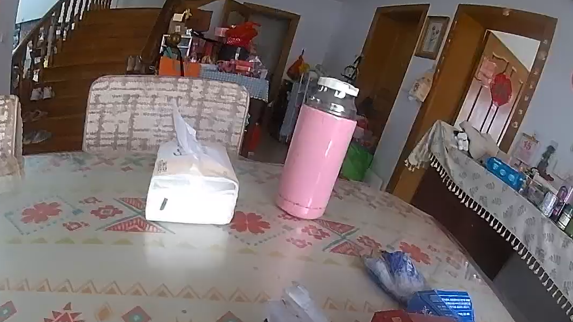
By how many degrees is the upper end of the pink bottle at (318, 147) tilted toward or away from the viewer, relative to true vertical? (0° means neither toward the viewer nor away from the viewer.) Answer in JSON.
{"direction": "away", "degrees": 3}
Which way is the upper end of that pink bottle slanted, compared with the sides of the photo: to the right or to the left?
Right.
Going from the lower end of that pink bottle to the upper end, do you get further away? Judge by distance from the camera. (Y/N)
N
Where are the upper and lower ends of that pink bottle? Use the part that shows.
(338, 80) and (297, 216)
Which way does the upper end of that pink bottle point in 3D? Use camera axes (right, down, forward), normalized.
(0.25, -0.95, -0.21)
